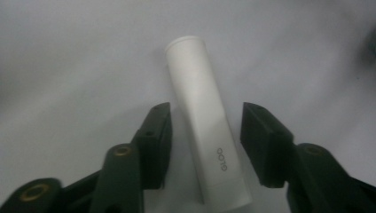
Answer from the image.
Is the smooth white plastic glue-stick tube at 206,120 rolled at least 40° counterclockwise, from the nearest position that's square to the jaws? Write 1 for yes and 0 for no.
0
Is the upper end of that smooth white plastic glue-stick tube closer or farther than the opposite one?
farther
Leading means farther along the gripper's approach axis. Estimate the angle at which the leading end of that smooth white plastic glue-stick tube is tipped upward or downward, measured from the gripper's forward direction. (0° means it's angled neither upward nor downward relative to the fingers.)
58° upward
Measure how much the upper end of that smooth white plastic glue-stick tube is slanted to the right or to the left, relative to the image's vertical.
15° to the left
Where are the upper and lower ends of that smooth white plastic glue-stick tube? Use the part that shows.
183,37 and 230,209
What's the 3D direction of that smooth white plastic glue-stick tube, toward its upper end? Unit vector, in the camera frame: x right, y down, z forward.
x=-0.24, y=-0.94, z=0.25
